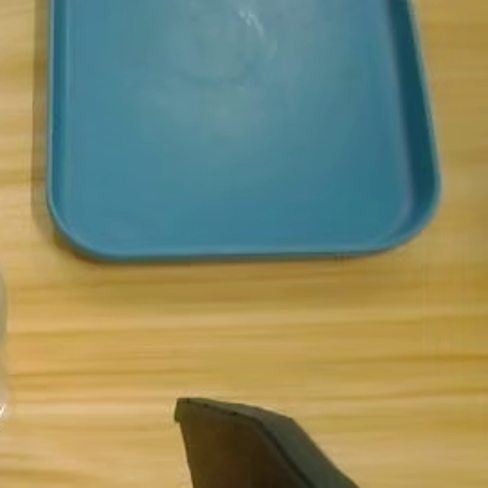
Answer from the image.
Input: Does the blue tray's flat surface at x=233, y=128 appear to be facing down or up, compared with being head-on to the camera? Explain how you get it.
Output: Normal (right, down, forward): [0.29, -0.48, -0.83]
Result: up
